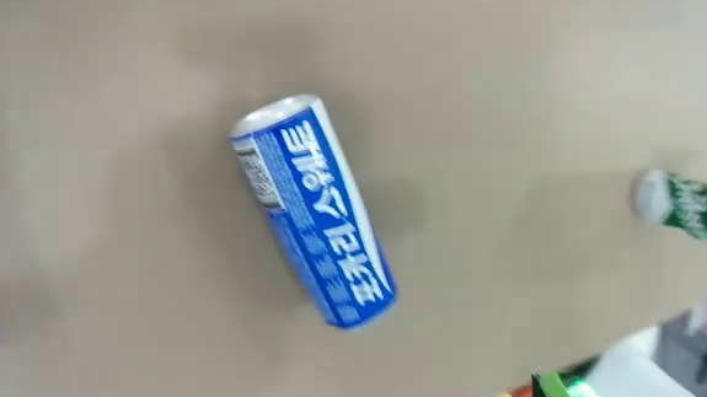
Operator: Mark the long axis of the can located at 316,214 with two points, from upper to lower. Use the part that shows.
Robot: 267,105 and 367,323
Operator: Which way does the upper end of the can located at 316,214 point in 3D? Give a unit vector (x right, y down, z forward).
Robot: (-0.36, -0.87, -0.33)
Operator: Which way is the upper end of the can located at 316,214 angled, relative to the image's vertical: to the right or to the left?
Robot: To the left.
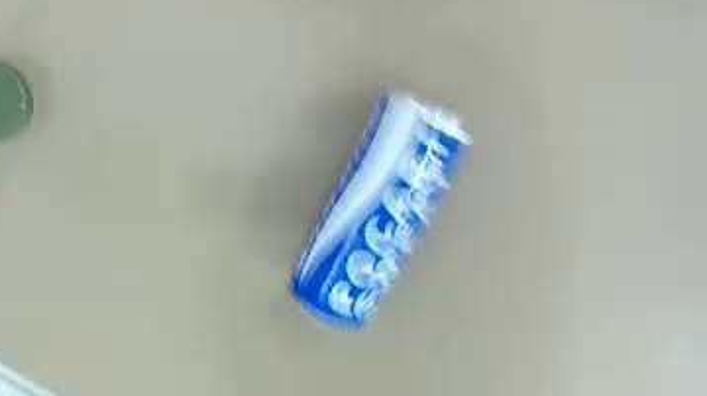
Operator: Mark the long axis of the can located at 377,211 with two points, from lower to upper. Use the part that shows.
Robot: 318,317 and 432,104
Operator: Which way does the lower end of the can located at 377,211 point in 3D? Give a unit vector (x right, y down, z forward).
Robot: (-0.46, 0.86, 0.22)
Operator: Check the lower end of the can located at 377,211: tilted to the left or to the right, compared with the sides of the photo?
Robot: To the left.
